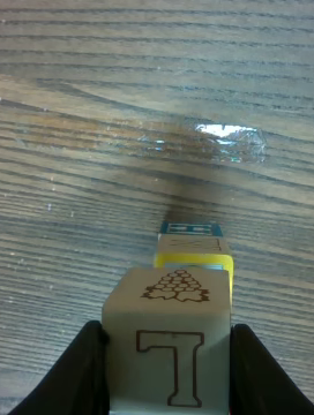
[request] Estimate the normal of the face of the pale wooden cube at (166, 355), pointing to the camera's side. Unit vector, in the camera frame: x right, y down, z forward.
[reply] x=-0.13, y=-0.01, z=-0.99
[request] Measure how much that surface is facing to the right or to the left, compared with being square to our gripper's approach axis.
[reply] To the left by 4 degrees.
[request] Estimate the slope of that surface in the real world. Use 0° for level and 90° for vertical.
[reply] 9 degrees.
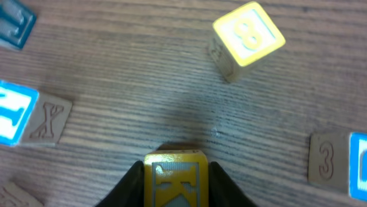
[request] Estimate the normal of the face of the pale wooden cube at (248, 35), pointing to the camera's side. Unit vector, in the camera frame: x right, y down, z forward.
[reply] x=-0.08, y=-0.15, z=-0.99
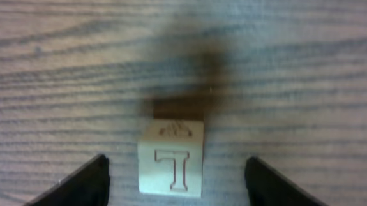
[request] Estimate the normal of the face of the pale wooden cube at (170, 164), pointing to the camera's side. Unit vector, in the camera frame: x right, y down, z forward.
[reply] x=-0.11, y=0.23, z=-0.97
